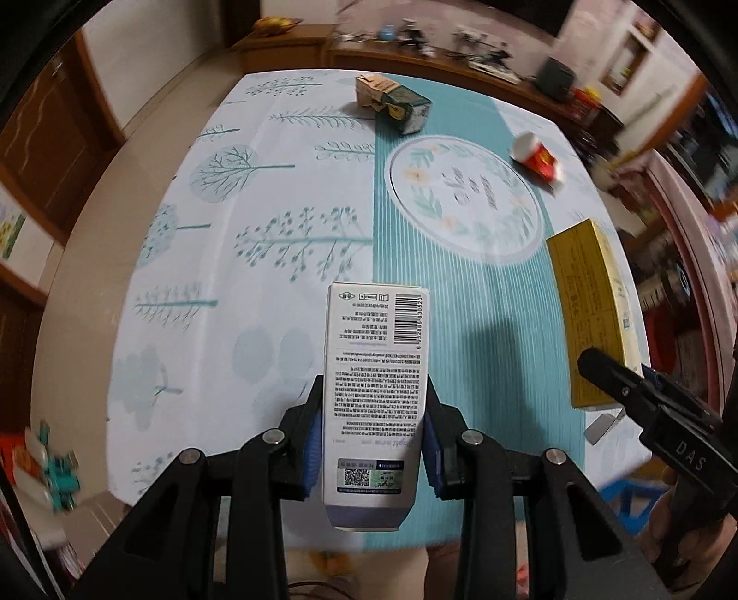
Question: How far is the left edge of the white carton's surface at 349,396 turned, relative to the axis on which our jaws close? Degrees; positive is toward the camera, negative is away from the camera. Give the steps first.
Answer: Normal (right, down, forward): (-0.05, -0.14, -0.99)
Line between the fingertips: (1.00, 0.01, 0.02)
Result: -4

